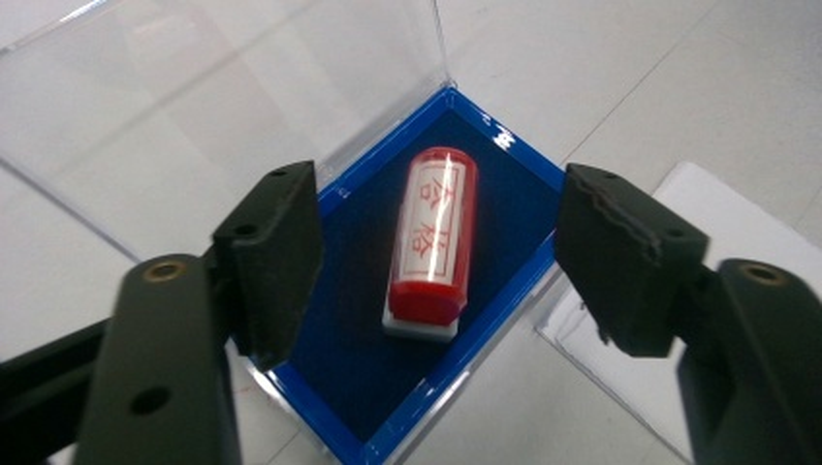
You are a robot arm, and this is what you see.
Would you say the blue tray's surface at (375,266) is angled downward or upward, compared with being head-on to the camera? Upward.
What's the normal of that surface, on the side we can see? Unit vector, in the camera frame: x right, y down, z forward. [0.03, -0.38, -0.92]
